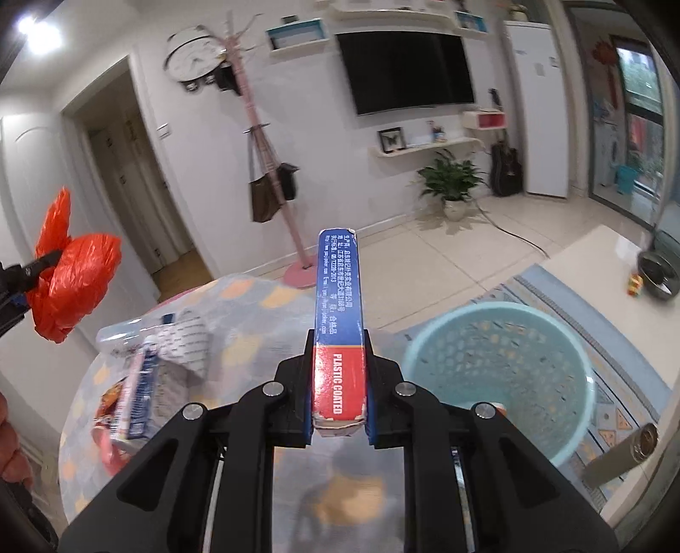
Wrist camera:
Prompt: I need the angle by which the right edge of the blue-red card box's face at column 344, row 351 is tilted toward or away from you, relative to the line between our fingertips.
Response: 3° toward me

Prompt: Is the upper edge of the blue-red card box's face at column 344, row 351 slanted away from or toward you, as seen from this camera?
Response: away from me

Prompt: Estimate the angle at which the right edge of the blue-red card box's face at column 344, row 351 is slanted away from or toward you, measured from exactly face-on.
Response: 2° toward me

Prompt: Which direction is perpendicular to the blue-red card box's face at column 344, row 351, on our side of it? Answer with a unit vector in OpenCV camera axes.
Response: (-0.05, -0.62, -0.79)

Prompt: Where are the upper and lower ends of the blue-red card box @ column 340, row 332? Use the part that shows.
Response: column 338, row 228 and column 342, row 436

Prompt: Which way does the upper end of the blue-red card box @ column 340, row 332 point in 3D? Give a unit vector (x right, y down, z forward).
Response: (-0.02, -0.79, 0.61)

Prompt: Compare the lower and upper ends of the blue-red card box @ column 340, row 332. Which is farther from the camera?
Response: the upper end

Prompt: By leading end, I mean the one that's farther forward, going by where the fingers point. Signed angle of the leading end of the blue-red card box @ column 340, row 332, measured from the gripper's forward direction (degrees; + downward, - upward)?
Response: -38

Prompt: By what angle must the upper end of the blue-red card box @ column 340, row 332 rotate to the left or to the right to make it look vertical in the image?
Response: turn it 1° to the right

